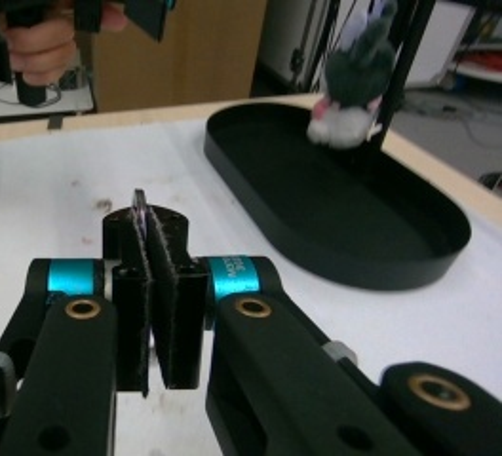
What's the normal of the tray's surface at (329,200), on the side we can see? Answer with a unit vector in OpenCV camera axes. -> x=0.15, y=-0.78, z=-0.61
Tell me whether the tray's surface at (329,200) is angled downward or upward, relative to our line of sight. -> Up
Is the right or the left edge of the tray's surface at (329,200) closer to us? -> Left
